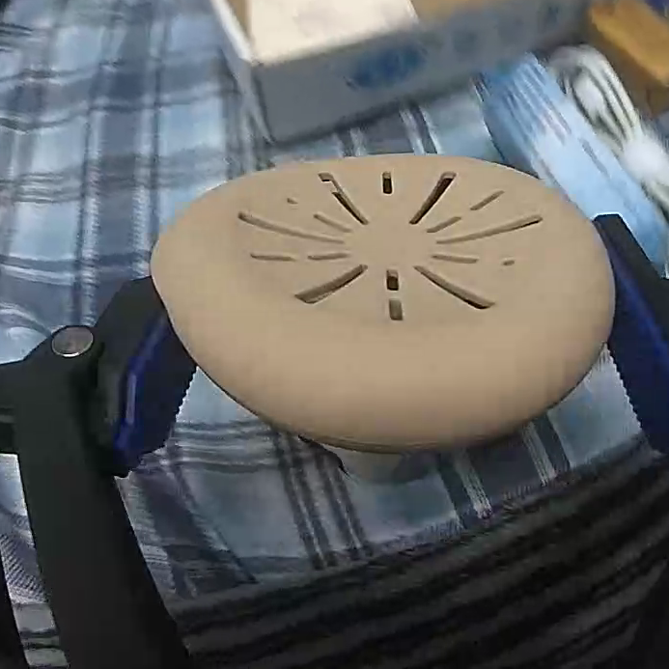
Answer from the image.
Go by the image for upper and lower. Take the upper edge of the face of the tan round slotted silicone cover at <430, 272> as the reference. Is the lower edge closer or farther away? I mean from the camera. Closer.
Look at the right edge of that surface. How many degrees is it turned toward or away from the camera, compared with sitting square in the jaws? Toward by 1 deg.
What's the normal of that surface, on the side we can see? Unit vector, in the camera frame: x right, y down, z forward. x=-0.07, y=-0.71, z=-0.70
